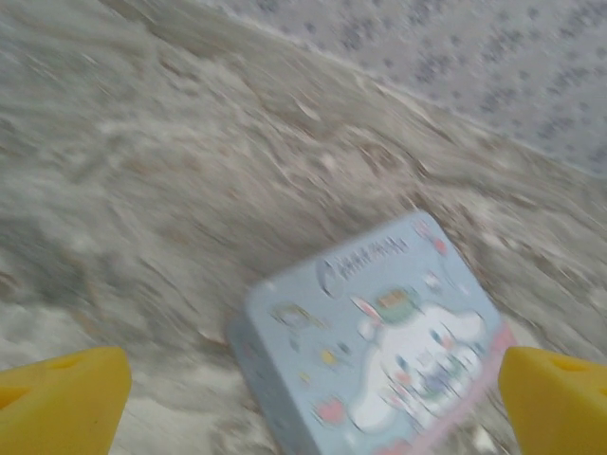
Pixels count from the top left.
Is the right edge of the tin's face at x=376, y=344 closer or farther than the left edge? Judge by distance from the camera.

Farther.

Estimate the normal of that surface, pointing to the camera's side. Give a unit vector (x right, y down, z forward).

(0.37, -0.45, -0.81)

